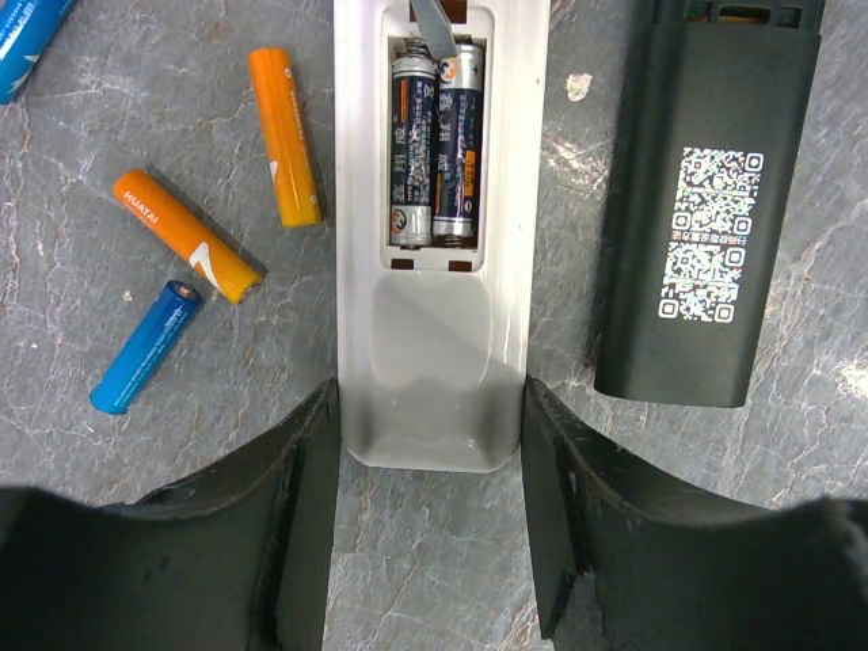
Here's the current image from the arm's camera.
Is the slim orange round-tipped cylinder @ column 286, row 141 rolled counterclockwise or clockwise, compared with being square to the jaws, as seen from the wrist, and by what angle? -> counterclockwise by 13°
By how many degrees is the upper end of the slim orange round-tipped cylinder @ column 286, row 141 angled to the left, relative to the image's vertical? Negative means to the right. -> 14
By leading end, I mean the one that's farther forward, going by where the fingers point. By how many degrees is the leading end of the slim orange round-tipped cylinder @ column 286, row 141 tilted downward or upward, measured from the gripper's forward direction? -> upward by 53°
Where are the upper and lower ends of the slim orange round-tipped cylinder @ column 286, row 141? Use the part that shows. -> column 263, row 48 and column 306, row 225
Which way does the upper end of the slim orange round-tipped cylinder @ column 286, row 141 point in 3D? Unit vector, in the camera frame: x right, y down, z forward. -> [-0.20, -0.96, -0.22]
